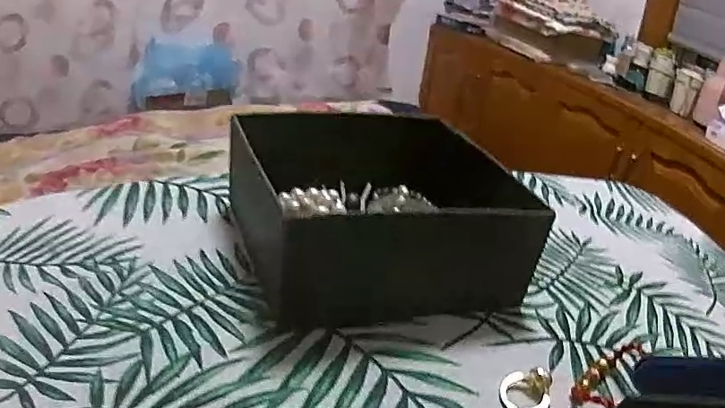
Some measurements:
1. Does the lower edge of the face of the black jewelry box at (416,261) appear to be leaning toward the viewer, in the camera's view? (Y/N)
N
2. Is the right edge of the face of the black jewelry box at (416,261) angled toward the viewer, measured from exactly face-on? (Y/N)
N
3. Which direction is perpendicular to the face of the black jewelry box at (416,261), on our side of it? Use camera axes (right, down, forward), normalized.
(0.34, 0.48, -0.81)
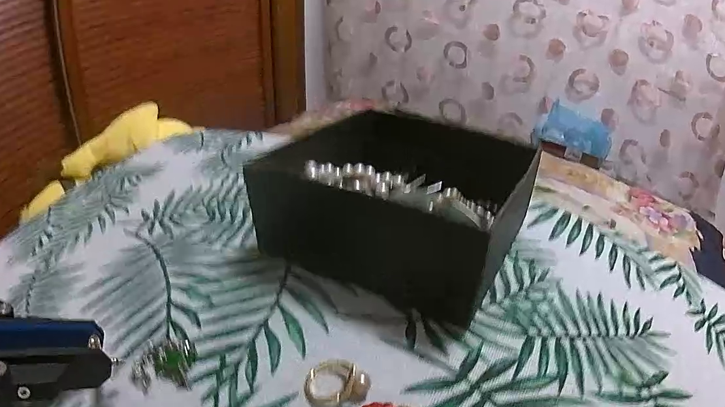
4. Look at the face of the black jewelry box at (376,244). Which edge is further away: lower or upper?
lower
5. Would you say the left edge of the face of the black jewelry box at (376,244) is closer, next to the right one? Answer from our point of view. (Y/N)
N
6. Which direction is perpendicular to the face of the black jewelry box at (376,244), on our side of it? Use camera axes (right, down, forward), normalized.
(-0.51, 0.42, -0.75)
